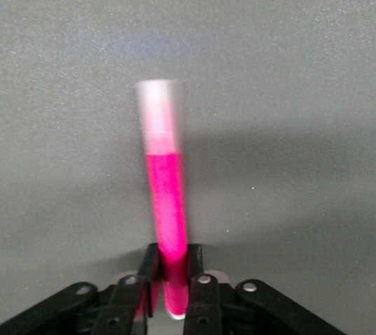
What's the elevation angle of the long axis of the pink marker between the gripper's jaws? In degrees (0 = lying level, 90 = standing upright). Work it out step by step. Ends: lower (181, 319); upper (155, 80)
Axis, upper to lower (right, down, forward): x=0.09, y=0.99, z=0.11
Up: x=0.01, y=0.21, z=-0.98
Result: 6°
